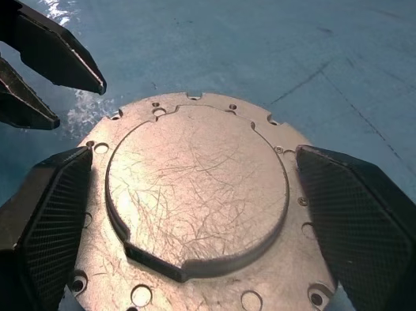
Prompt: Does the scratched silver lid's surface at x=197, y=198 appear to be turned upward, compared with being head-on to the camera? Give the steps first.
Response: Normal (right, down, forward): x=0.08, y=-0.62, z=-0.78
Result: yes

